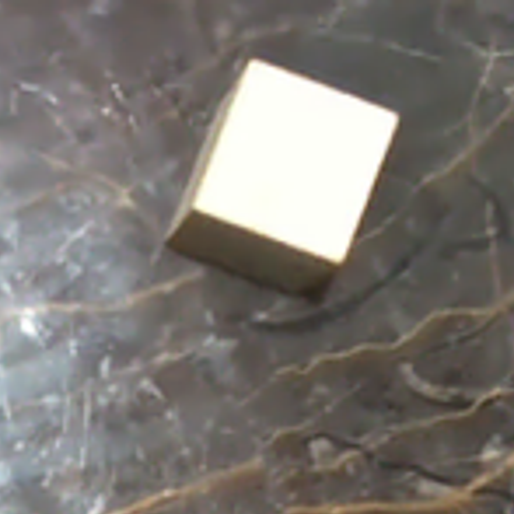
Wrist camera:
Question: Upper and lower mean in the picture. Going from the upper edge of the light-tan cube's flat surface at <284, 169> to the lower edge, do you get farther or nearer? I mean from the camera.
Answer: Nearer

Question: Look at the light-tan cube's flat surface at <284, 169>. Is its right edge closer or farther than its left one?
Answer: Farther

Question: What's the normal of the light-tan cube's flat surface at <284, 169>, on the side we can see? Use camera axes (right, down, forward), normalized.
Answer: [0.18, -0.20, -0.96]

